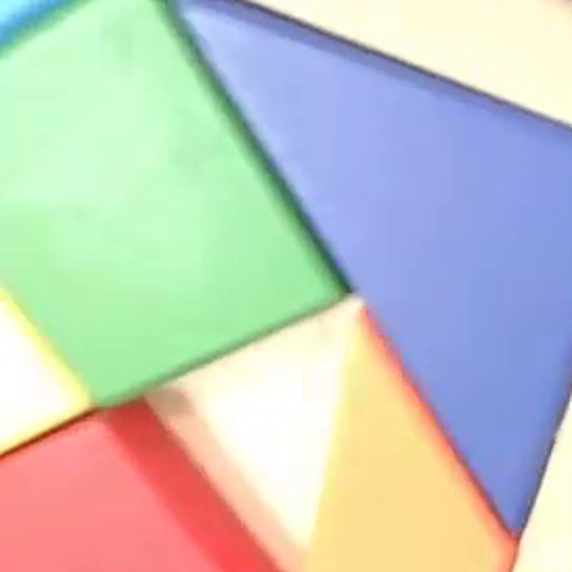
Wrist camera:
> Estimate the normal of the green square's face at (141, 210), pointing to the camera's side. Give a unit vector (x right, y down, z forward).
[-0.40, 0.33, -0.85]
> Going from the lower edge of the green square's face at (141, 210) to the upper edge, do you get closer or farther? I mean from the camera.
closer
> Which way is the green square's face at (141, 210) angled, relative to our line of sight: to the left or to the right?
to the left
